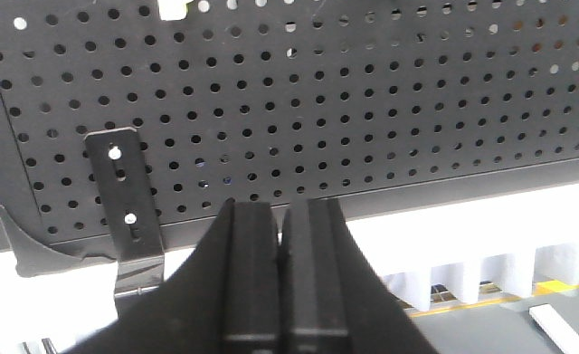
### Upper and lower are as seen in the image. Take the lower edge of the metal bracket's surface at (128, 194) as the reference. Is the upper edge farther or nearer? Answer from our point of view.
nearer

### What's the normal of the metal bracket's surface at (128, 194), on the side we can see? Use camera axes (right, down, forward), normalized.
x=0.19, y=0.46, z=-0.87

